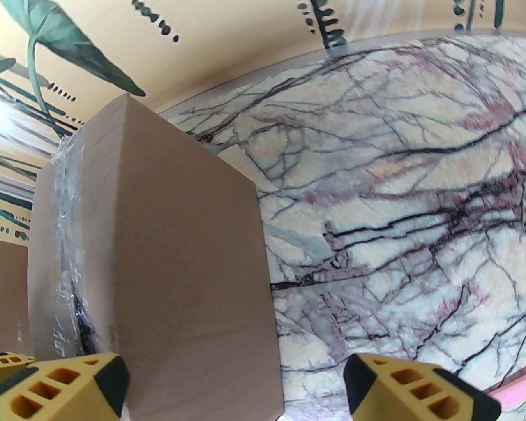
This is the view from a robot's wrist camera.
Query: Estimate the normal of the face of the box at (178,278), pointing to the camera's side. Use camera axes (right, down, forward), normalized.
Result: [0.90, -0.24, -0.37]
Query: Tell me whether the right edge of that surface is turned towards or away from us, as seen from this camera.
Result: Away.
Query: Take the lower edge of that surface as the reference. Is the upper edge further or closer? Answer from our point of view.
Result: Further.
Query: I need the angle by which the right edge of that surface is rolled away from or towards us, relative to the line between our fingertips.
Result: 60 deg away.
